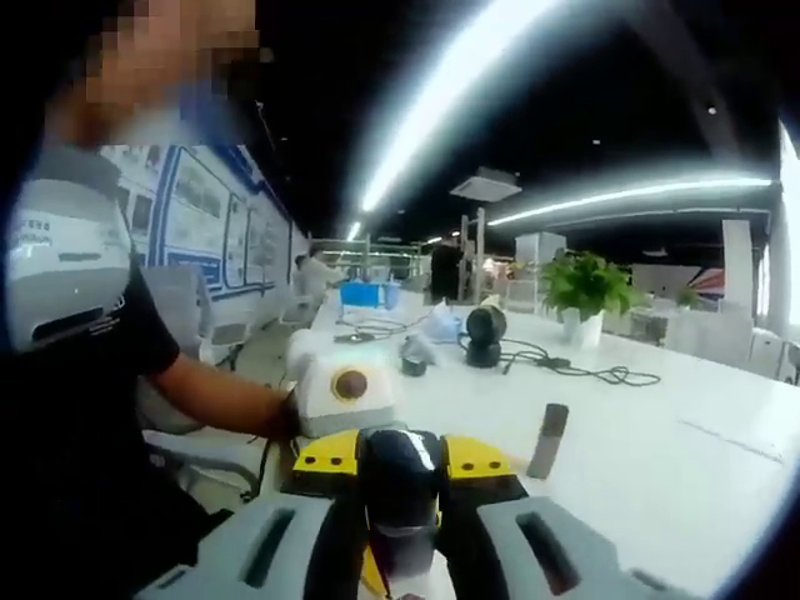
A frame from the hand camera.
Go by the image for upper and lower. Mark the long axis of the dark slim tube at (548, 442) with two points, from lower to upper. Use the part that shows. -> (535, 479) and (559, 404)
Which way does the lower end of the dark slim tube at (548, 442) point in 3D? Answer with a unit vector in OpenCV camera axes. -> x=-0.07, y=1.00, z=0.04
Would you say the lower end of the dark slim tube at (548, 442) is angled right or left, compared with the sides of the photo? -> Left
